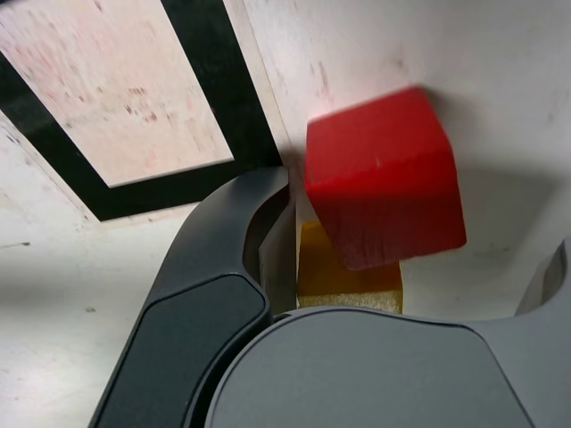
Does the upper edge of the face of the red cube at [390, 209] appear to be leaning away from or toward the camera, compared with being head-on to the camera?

toward the camera

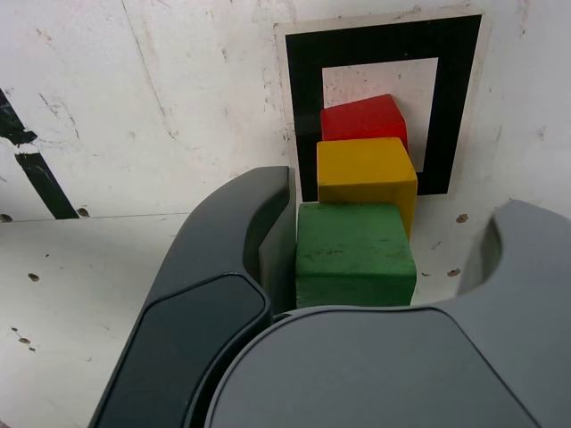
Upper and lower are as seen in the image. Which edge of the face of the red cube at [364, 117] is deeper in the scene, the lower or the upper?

the upper edge

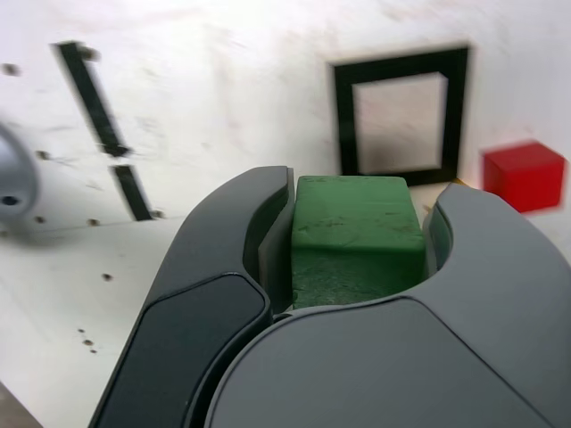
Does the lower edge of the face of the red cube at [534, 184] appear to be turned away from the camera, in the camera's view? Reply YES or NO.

YES

